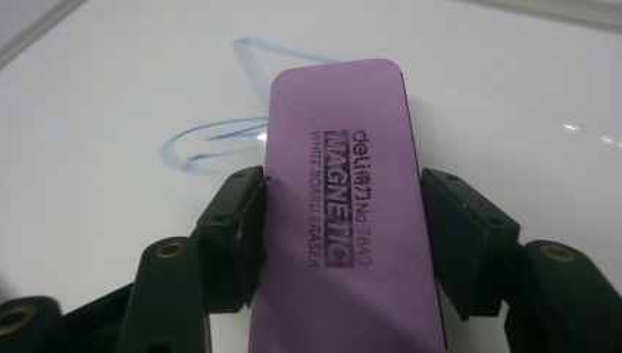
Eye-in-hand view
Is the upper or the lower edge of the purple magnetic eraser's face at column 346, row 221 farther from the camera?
Upper
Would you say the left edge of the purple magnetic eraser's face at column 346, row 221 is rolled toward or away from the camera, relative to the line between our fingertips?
Away
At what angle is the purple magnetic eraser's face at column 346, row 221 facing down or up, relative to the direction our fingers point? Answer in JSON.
{"direction": "up", "degrees": 41}
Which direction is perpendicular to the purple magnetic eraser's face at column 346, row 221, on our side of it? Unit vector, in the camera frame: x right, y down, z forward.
x=-0.16, y=-0.40, z=-0.90
